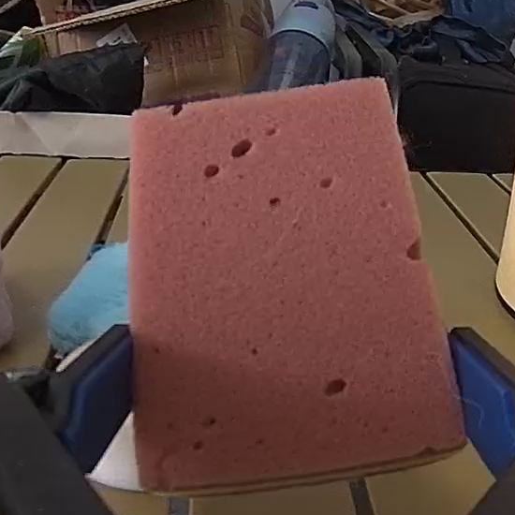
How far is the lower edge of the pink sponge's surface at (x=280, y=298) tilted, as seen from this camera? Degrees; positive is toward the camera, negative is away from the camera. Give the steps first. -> Normal (right, down, forward): x=-0.12, y=-0.43, z=-0.89
Result: 22
